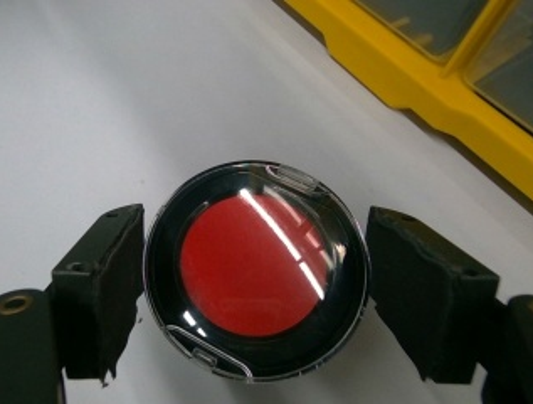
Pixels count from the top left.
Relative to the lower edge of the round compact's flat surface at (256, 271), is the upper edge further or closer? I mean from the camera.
further
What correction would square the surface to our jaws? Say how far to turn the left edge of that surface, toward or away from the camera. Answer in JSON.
{"turn": "toward", "degrees": 2}
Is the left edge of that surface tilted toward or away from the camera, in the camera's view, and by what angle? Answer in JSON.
{"direction": "toward", "degrees": 4}
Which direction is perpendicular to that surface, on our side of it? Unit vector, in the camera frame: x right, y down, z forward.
[0.09, -0.38, -0.92]
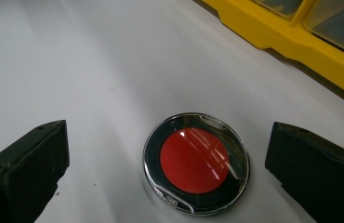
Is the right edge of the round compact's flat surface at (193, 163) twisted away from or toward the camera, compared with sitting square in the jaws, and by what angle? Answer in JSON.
{"direction": "toward", "degrees": 5}
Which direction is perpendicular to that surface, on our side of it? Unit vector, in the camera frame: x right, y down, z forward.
[0.03, -0.51, -0.86]
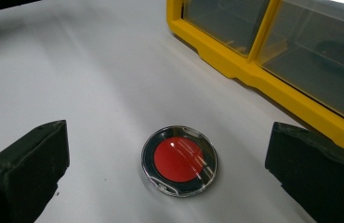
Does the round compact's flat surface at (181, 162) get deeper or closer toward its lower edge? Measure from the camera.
closer
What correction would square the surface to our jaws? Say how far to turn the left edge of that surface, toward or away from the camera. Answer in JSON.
{"turn": "toward", "degrees": 4}
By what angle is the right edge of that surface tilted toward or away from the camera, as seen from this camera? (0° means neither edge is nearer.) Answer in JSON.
{"direction": "away", "degrees": 5}
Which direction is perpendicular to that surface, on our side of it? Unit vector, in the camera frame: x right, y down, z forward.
[0.04, -0.61, -0.79]
